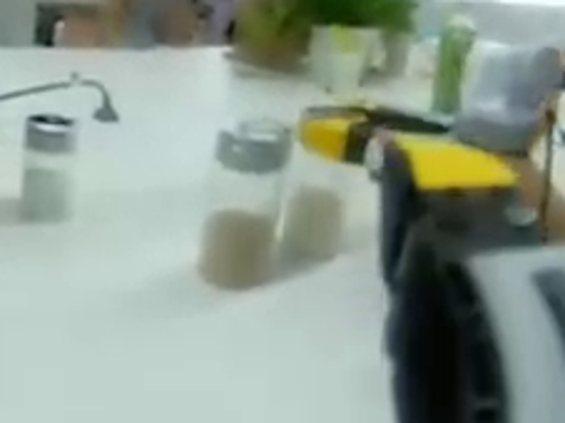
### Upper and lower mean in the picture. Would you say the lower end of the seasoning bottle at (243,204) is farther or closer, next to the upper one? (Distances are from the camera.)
Farther

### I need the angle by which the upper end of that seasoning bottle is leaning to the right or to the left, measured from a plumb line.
Left by 3 degrees

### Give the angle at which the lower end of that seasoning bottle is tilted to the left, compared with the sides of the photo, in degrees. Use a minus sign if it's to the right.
6

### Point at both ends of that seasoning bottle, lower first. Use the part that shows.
(232,289) and (251,119)

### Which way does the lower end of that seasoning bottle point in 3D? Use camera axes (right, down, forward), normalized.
(-0.09, 0.89, 0.45)

